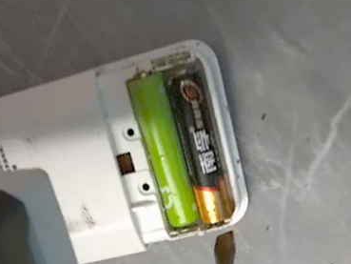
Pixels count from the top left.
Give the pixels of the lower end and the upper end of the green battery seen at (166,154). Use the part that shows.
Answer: (186,229) and (144,74)
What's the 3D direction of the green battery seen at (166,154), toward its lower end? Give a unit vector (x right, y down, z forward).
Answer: x=0.28, y=0.96, z=0.07
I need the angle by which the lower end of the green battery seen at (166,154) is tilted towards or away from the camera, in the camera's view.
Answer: away by 6 degrees
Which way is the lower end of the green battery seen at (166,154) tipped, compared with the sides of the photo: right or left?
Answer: right
